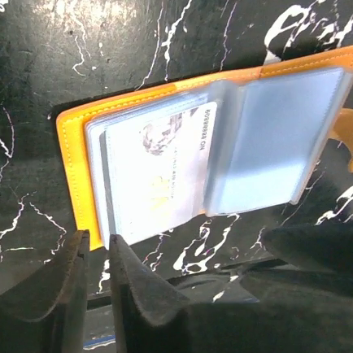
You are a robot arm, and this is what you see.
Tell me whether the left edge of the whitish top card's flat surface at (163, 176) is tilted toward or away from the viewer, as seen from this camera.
toward
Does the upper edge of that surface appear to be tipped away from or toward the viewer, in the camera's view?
toward
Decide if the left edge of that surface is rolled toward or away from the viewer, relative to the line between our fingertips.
toward
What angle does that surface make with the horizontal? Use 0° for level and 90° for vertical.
3°
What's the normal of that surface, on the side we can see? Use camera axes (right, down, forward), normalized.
x=0.49, y=0.62, z=-0.61
